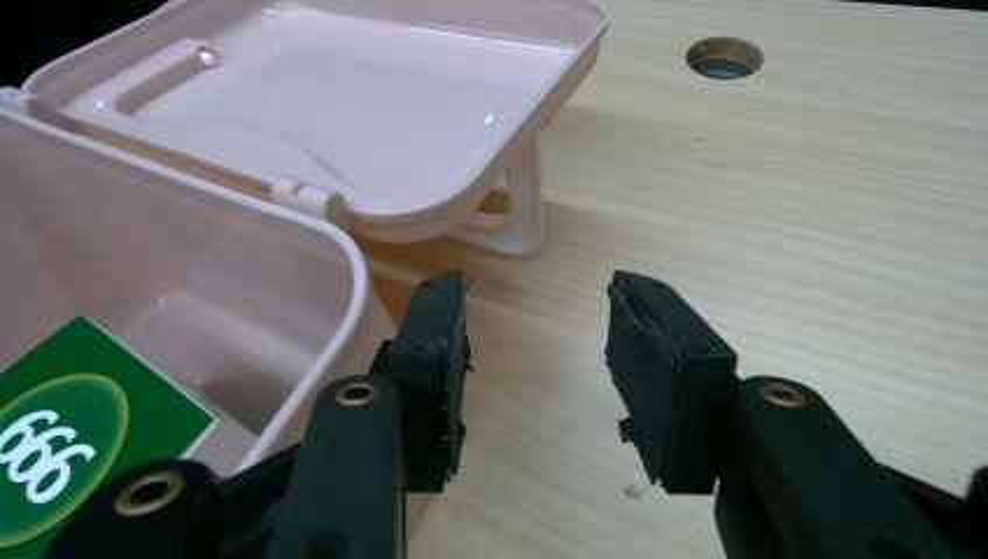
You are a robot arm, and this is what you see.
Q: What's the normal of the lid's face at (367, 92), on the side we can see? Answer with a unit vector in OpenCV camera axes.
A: x=-0.10, y=-0.61, z=-0.79
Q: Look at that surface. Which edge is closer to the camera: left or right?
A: The right edge
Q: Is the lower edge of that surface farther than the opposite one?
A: No
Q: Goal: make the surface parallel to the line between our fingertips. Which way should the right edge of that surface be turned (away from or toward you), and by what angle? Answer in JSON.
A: {"turn": "away", "degrees": 6}
